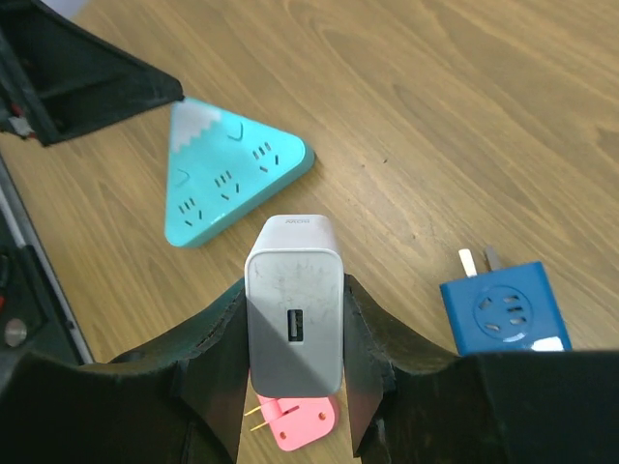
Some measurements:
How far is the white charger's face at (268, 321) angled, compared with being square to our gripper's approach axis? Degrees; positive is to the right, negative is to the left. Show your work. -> Normal (right, down, forward): (0.00, 0.12, -0.99)
Fingers: (0.00, -0.76, 0.65)
Result: 1
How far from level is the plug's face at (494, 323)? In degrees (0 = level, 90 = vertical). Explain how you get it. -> Normal (right, down, forward): (-0.35, -0.21, -0.91)
Up: (-0.35, -0.20, -0.92)
Result: 1 degree
